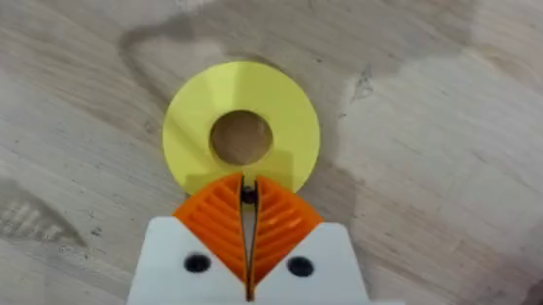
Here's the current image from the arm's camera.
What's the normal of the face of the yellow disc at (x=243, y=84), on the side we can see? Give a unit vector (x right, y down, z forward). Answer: [0.07, 0.25, -0.97]
